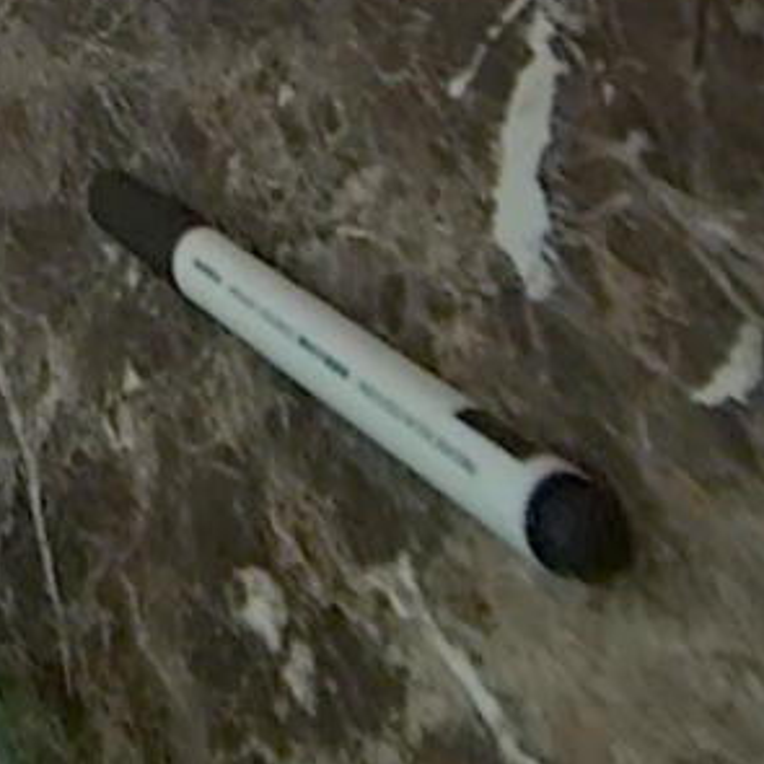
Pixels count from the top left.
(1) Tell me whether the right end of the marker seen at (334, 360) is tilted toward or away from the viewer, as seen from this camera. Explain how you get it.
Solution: Ends: right (624, 571); left (91, 183)
Axis, left to right (right, down, forward): (0.57, 0.33, -0.75)
Result: toward the viewer
